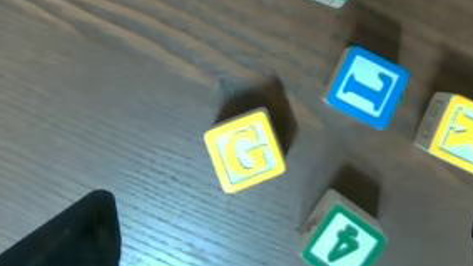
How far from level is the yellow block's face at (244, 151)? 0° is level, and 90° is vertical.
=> 1 degree
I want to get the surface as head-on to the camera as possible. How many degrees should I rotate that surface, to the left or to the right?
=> turn it right by 4 degrees
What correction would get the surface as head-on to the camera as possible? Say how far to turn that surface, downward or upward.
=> turn it up by 9 degrees
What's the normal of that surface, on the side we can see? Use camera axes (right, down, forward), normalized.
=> [-0.08, 0.12, -0.99]
